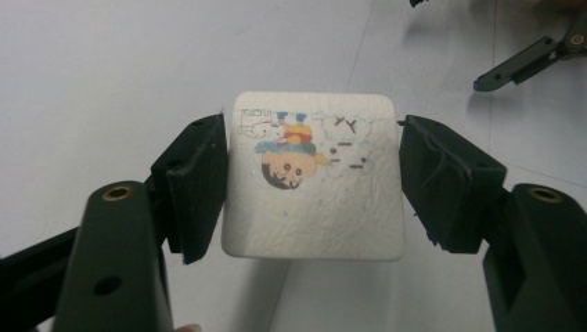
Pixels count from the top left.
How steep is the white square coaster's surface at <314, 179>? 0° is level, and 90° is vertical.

11°

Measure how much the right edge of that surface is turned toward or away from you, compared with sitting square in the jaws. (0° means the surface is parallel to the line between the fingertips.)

away by 1°

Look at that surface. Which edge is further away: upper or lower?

upper

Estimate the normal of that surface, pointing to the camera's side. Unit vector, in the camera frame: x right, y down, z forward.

(0.02, -0.28, -0.96)

